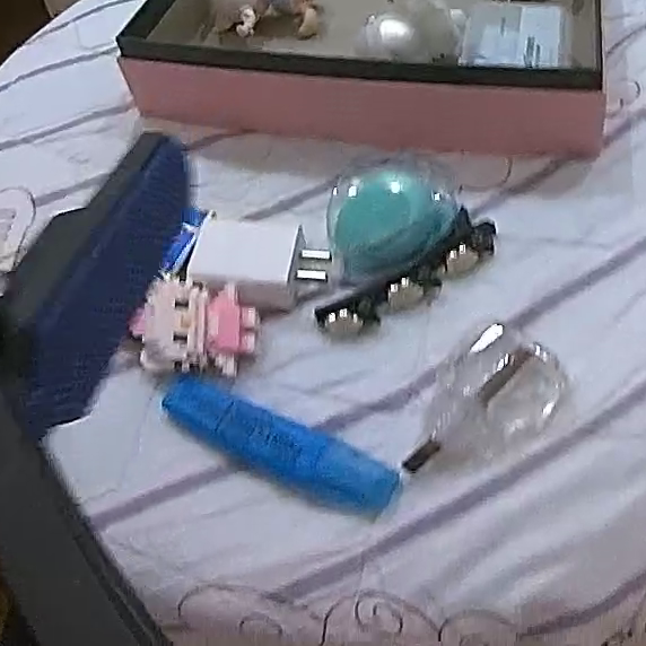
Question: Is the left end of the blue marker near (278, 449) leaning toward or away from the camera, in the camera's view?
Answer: Away

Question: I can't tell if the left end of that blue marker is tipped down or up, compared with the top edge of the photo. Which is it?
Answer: Up

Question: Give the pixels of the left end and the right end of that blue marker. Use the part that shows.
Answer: (167, 390) and (394, 498)

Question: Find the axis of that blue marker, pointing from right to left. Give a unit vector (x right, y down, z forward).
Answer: x=-0.85, y=-0.33, z=0.40

